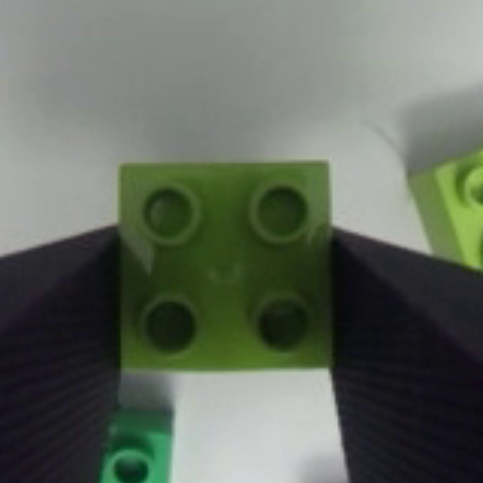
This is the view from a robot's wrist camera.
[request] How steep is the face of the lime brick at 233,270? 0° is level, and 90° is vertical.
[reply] 3°.
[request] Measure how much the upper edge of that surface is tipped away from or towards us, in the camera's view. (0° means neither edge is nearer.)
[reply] 0°.
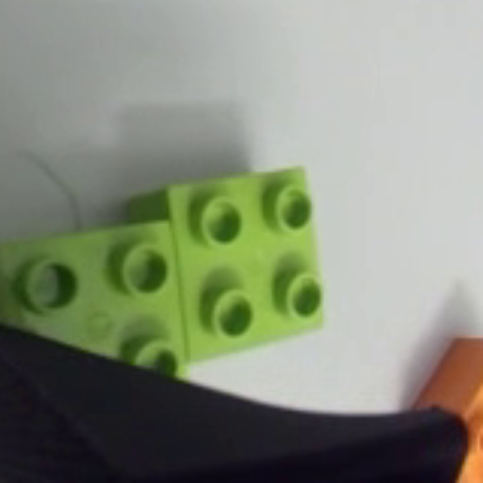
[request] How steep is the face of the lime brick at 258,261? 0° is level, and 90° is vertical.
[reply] 1°.
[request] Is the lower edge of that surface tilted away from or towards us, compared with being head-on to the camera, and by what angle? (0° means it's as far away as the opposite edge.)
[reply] 0°.
